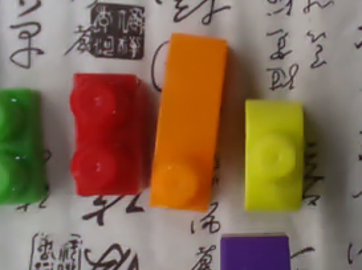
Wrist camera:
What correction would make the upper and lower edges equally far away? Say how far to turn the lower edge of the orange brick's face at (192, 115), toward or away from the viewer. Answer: Turn it 17 deg away from the viewer.
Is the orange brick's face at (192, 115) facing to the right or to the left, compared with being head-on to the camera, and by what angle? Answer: 1 deg right.
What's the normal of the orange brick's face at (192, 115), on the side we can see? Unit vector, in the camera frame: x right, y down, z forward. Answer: (0.00, -0.26, -0.97)
